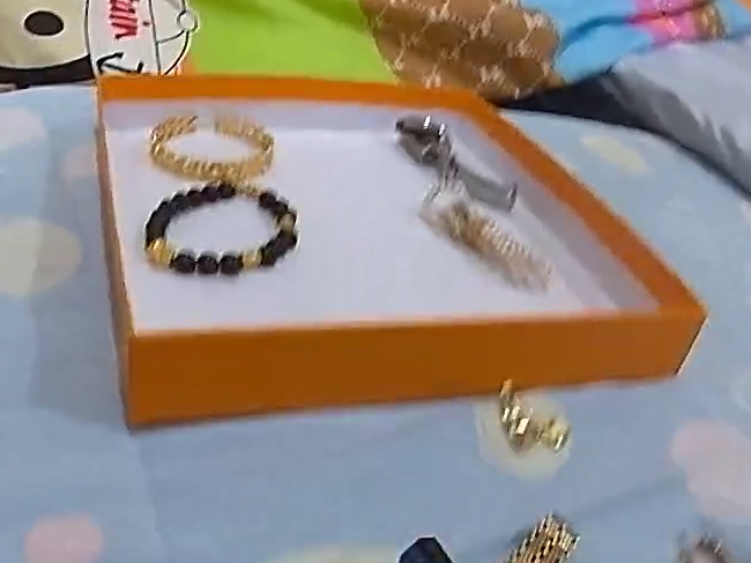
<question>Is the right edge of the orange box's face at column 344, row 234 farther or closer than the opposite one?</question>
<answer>farther</answer>
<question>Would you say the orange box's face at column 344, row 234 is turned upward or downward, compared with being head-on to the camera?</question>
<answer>up</answer>
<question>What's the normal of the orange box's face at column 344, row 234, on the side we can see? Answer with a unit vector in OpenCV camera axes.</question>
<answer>x=0.21, y=-0.80, z=-0.56</answer>
